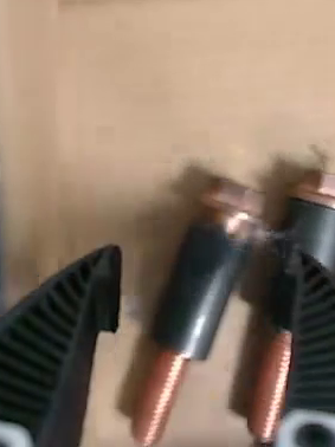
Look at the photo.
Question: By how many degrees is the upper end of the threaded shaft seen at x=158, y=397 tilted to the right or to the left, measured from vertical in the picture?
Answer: 21° right

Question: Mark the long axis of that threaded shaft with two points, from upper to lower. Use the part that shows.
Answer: x=175, y=352 and x=139, y=444

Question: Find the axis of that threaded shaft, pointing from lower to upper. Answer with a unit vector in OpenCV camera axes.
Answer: (0.37, -0.93, -0.04)

